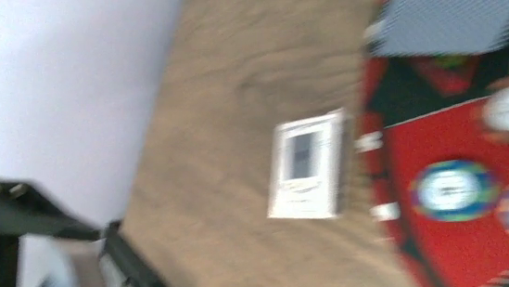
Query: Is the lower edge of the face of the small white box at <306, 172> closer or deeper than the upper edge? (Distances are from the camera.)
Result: closer
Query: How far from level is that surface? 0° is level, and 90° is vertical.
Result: 1°
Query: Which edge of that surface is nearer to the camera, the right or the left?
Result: right
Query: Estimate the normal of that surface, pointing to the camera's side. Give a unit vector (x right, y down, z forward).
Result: x=-0.70, y=-0.22, z=-0.68
